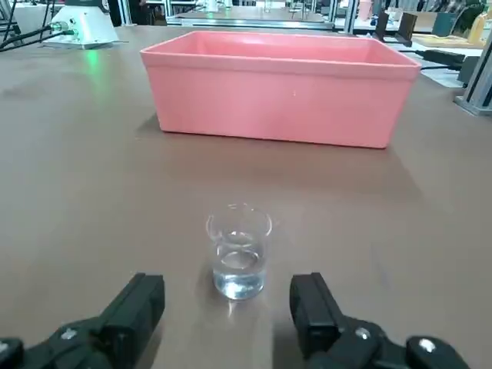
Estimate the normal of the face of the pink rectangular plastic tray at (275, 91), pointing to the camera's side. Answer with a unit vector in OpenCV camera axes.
[-0.14, 0.61, -0.78]

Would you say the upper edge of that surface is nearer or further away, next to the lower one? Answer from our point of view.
Nearer.

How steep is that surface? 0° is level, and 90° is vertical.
85°.

